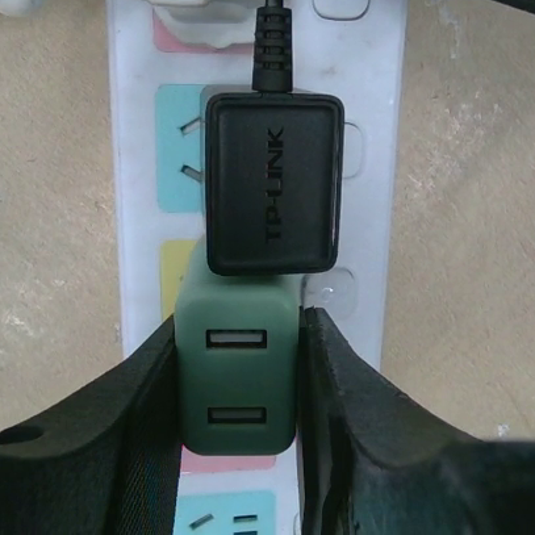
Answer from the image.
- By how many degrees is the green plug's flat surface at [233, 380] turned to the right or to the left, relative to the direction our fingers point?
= right by 4°
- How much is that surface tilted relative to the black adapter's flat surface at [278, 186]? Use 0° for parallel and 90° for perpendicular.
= 4°
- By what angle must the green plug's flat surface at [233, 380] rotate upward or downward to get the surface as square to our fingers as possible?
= turn it down by 35°
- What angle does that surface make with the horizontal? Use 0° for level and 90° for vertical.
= 4°
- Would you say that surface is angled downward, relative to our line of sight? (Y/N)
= Y
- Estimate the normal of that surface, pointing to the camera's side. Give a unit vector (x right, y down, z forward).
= x=0.04, y=0.31, z=-0.95
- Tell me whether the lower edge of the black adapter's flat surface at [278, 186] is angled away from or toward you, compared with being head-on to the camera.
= away
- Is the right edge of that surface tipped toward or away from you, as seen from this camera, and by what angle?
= away by 7°
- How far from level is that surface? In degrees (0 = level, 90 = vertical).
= 2°
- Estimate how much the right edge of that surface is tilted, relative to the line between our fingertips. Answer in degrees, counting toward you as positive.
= -6
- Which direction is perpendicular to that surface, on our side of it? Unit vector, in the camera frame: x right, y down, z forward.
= x=0.10, y=0.29, z=-0.95
